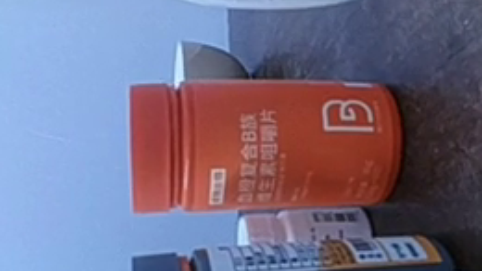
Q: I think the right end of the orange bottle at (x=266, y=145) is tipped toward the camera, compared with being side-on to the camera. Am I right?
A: No
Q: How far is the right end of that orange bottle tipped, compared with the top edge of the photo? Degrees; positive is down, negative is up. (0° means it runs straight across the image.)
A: -3
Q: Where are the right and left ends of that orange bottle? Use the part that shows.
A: (x=401, y=140) and (x=130, y=156)
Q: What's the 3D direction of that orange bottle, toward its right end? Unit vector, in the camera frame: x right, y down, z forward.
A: (0.99, -0.05, 0.14)
